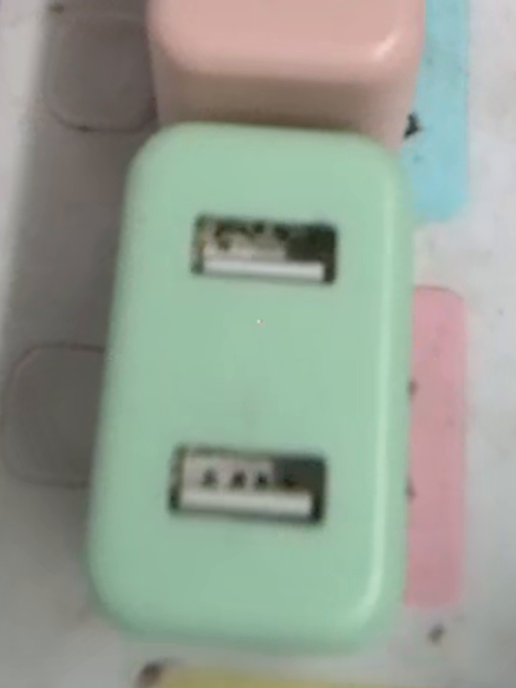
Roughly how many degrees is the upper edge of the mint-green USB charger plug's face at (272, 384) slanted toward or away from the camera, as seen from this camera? away by 7 degrees
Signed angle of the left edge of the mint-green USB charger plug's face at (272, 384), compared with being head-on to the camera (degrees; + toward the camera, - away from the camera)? -2
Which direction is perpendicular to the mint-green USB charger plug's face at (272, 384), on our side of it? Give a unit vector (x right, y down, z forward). (-0.05, -0.15, -0.99)
